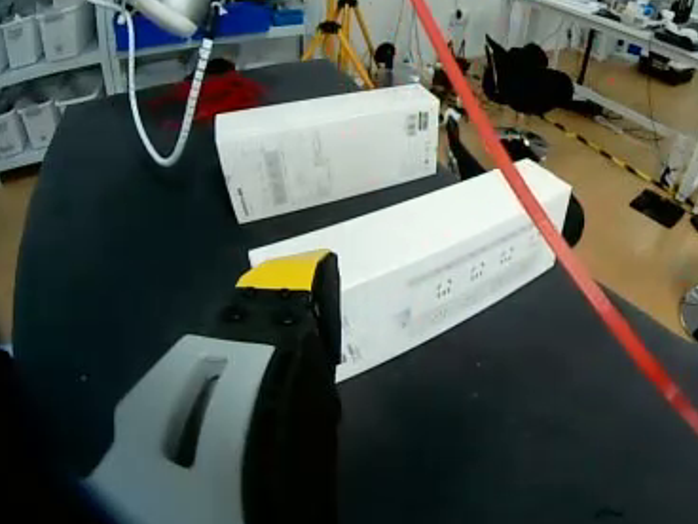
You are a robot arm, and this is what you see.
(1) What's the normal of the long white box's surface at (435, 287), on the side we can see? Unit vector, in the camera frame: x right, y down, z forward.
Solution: x=0.39, y=0.63, z=-0.67
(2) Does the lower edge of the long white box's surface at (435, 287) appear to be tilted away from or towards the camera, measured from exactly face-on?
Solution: away
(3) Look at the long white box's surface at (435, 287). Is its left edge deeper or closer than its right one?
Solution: closer
